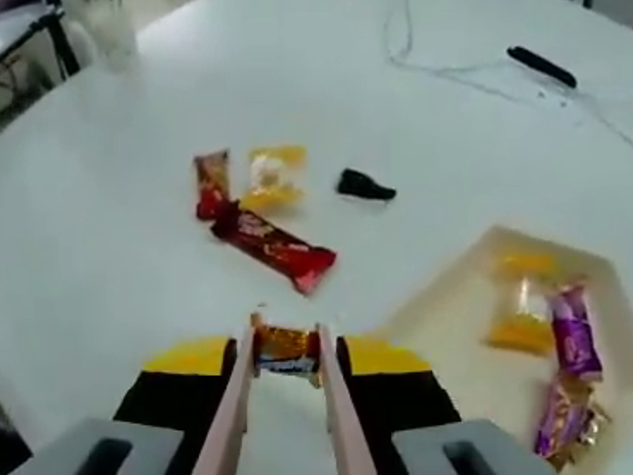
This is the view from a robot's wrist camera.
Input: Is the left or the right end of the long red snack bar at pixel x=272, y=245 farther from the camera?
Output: The left end.
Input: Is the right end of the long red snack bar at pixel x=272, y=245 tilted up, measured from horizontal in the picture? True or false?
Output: False.
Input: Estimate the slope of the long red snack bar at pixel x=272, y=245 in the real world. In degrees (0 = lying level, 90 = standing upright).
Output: 2 degrees.
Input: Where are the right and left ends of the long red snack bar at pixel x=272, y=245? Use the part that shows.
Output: x=325, y=277 and x=219, y=212
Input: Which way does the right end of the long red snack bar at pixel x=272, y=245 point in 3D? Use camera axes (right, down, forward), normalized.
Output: [0.83, 0.47, -0.29]
